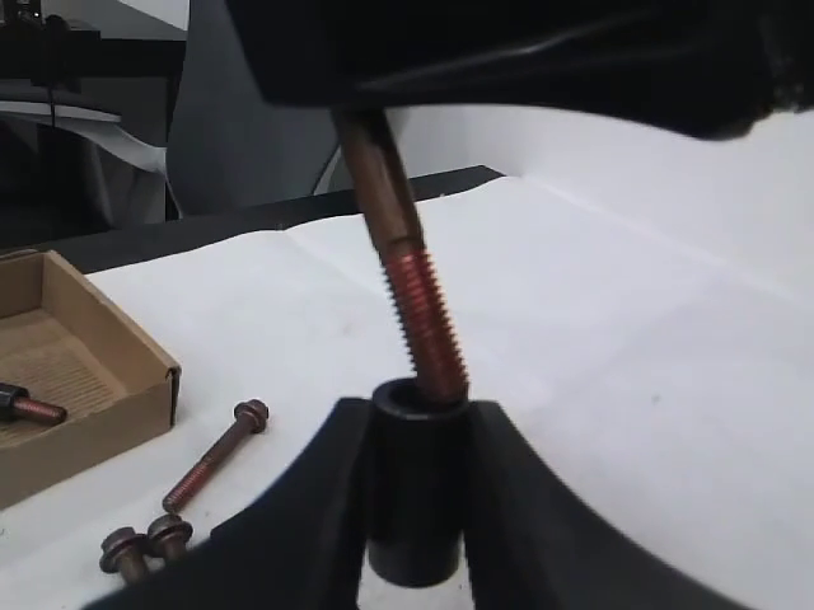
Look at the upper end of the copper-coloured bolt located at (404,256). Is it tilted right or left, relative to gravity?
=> left
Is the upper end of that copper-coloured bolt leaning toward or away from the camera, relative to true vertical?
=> away
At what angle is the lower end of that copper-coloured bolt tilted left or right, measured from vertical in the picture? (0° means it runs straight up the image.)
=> right by 17 degrees
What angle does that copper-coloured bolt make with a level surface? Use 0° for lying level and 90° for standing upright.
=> 53 degrees
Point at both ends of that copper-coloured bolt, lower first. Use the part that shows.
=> (449,404) and (357,104)
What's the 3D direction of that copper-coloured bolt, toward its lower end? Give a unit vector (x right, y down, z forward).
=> x=0.29, y=0.95, z=0.09
